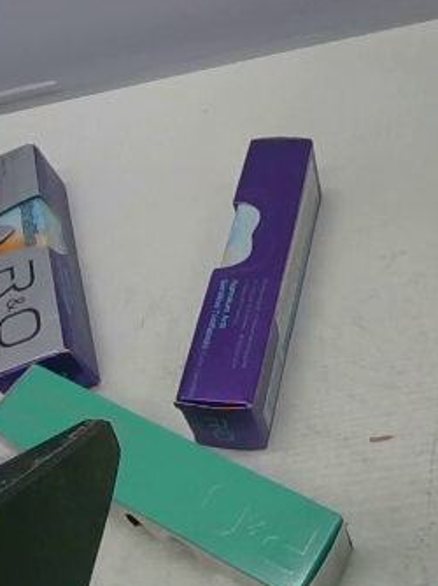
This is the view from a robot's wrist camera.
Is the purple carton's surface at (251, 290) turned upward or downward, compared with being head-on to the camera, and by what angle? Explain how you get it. Normal (right, down, forward): [-0.21, -0.61, -0.76]
Result: Up by 39 degrees
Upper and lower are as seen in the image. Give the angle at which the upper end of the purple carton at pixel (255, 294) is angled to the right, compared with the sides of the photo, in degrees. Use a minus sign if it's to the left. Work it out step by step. Ends: upper (296, 136); lower (215, 447)
Result: 15
